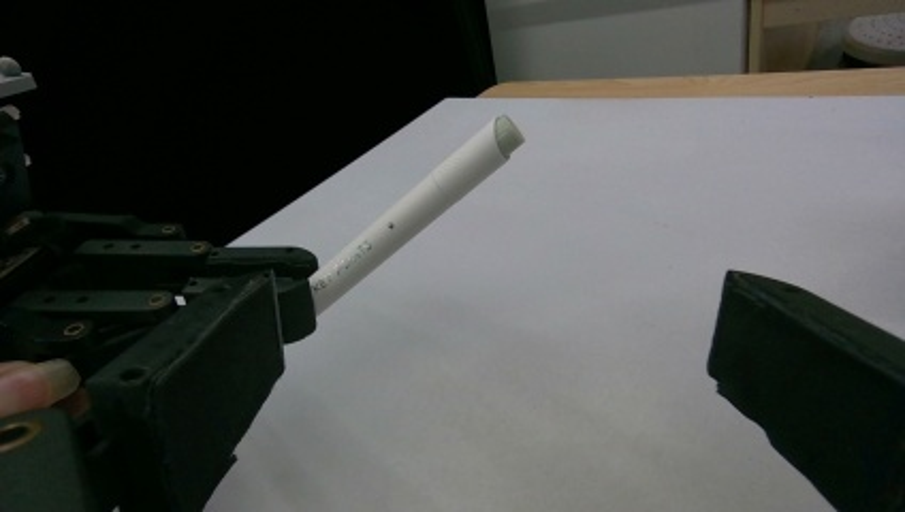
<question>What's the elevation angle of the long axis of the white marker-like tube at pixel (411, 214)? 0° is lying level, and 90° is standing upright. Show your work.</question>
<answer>Ends: right (516, 127); left (305, 302)
Axis, left to right (right, down, forward): x=0.75, y=-0.56, z=-0.35
Up: x=-0.32, y=-0.76, z=-0.56
Result: 23°</answer>
